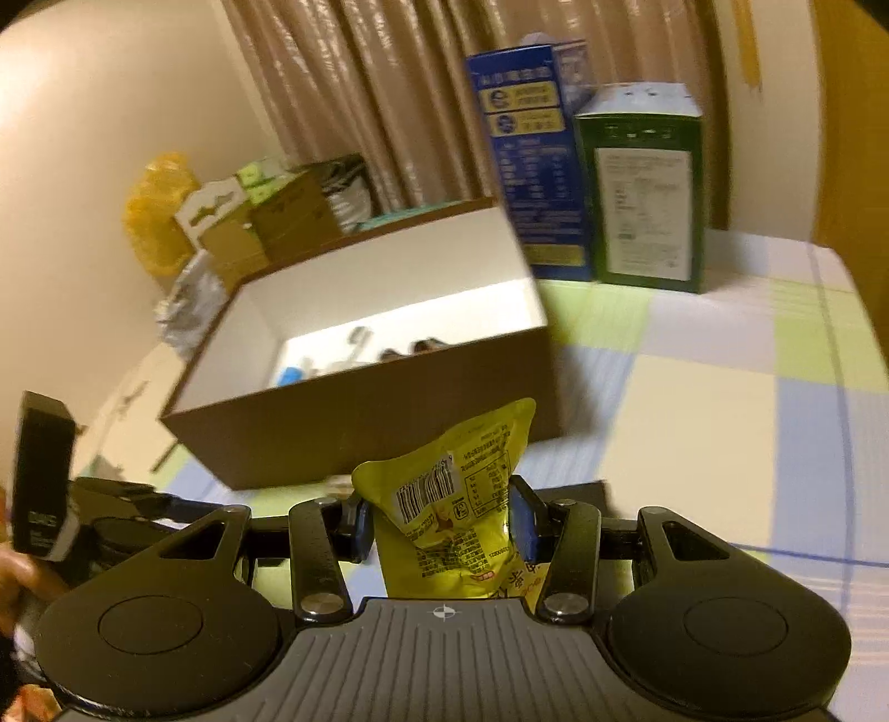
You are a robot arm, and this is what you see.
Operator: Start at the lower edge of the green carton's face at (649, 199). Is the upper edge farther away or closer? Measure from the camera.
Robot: Closer
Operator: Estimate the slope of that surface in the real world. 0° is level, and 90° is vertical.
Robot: 90 degrees
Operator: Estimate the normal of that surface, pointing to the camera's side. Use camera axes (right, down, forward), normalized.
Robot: x=-0.45, y=0.69, z=-0.57
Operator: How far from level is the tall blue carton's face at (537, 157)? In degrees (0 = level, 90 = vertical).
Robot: 90 degrees
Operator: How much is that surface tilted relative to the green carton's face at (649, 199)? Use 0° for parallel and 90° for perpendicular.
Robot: 1 degree
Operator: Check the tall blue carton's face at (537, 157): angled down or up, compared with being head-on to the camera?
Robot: Down
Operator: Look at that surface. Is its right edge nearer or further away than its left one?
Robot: Nearer
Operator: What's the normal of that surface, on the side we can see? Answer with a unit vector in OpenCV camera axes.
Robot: x=-0.43, y=0.69, z=-0.58
